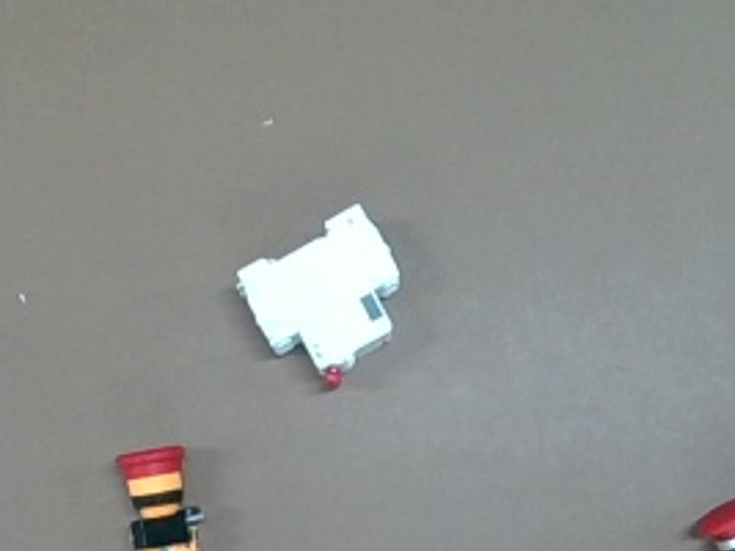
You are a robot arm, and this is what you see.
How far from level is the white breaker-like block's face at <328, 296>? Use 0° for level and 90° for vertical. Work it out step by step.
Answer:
Normal (right, down, forward): x=0.00, y=-0.21, z=-0.98
Up: x=0.00, y=-0.21, z=-0.98
Result: 0 degrees
